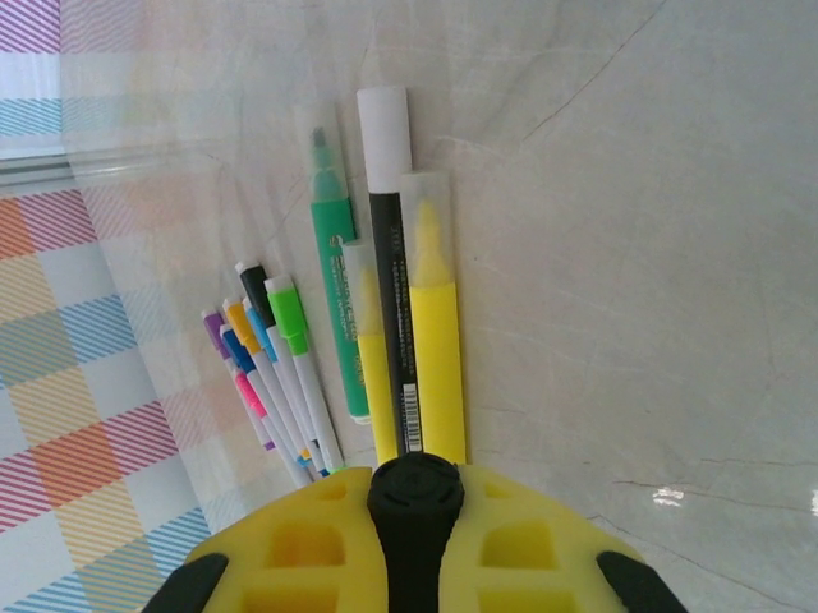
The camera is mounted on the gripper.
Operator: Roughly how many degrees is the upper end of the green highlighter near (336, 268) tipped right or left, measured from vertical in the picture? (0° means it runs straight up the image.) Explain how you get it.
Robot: Ends: upper (315, 103); lower (356, 425)
Result: left by 7°
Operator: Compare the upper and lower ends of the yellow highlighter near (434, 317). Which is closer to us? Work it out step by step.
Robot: Ends: lower (445, 464); upper (422, 172)
Axis, upper to lower (right, down, forward): (0.09, 0.95, 0.31)
Result: upper
